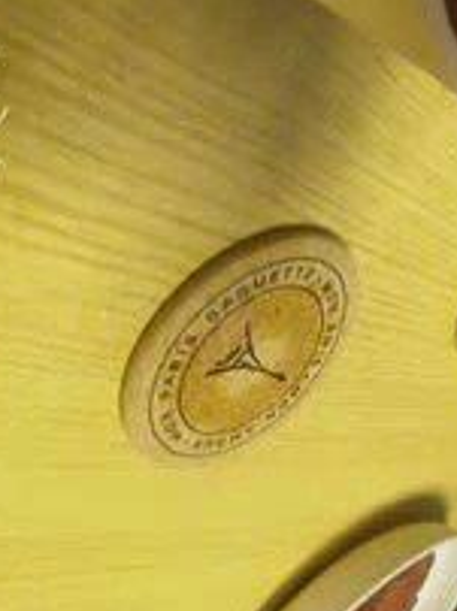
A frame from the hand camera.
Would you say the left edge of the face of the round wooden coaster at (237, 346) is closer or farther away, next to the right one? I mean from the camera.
Closer
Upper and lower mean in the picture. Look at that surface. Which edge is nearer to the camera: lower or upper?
The upper edge
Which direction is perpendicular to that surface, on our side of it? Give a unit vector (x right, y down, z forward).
x=0.64, y=0.53, z=-0.55
